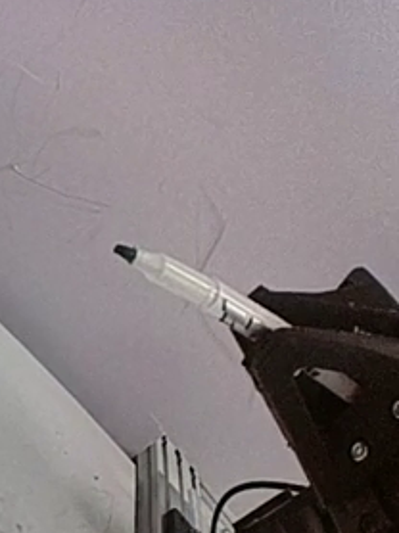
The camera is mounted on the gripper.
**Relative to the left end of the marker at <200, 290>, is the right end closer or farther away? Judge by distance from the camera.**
Farther away.

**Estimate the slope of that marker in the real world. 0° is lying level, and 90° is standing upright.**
15 deg.

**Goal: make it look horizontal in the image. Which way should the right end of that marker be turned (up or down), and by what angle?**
Turn it 28 deg up.

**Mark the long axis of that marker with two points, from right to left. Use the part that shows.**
<283, 337> and <115, 247>

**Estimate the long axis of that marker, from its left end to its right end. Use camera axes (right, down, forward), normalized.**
(0.72, 0.36, 0.59)

